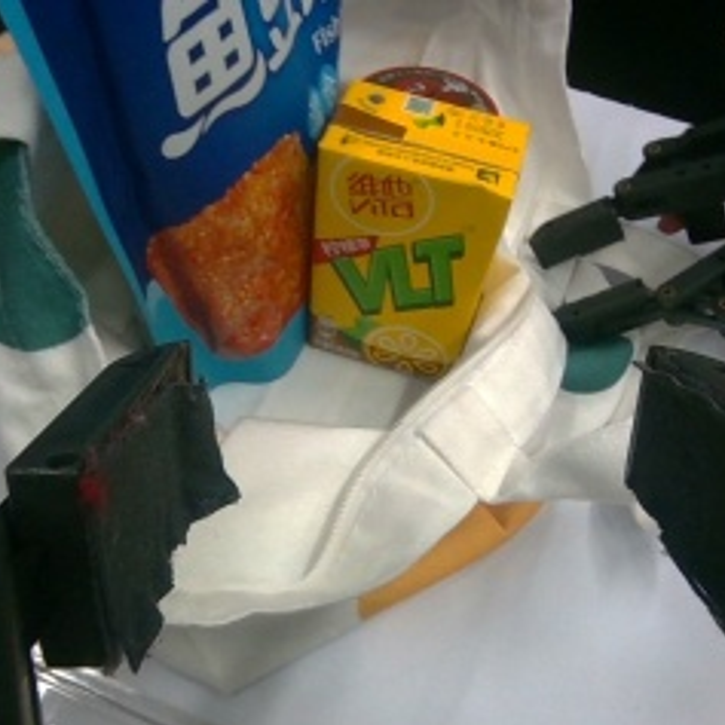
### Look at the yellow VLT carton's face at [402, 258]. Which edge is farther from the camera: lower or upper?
Lower

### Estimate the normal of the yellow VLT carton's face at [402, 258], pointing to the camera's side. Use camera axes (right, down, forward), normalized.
(-0.27, 0.75, -0.60)

